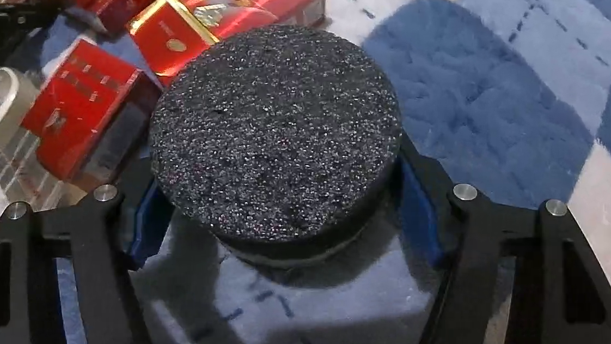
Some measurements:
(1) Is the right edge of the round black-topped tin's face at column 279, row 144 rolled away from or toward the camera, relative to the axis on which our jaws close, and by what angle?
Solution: 4 degrees toward the camera
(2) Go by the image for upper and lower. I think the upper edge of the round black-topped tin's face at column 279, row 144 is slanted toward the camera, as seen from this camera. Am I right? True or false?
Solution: false
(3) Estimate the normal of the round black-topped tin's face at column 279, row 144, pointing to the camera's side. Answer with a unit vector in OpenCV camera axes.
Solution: x=0.00, y=-0.30, z=-0.96
